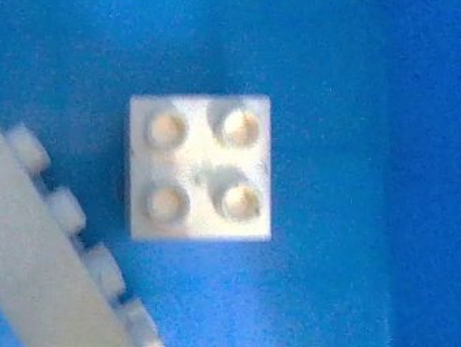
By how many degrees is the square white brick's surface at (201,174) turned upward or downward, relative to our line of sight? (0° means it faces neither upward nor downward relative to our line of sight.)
Down by 2 degrees.
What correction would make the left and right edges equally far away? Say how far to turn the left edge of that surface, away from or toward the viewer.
Turn it away from the viewer by 11 degrees.
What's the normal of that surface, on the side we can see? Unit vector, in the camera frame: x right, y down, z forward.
(0.25, 0.03, -0.97)
